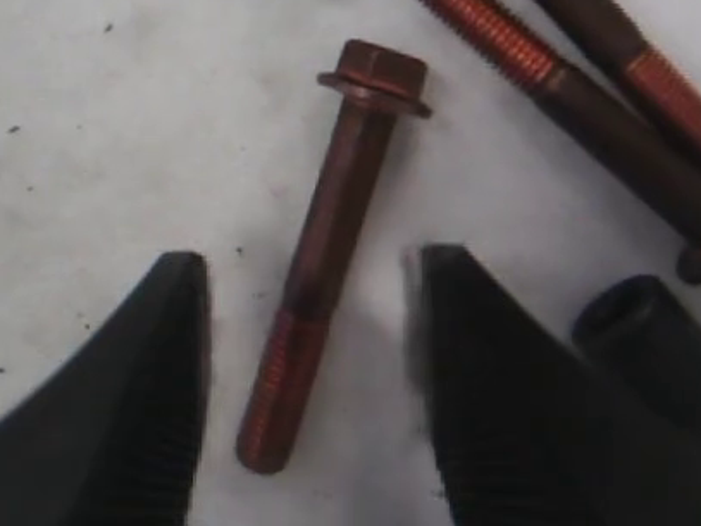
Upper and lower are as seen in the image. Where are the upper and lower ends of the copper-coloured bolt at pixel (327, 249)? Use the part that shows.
(390, 49) and (256, 472)
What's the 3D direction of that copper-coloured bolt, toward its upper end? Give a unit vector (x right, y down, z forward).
(0.31, -0.93, -0.20)
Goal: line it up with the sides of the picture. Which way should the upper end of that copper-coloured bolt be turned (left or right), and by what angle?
turn it left by 18 degrees
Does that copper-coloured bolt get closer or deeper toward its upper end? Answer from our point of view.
closer
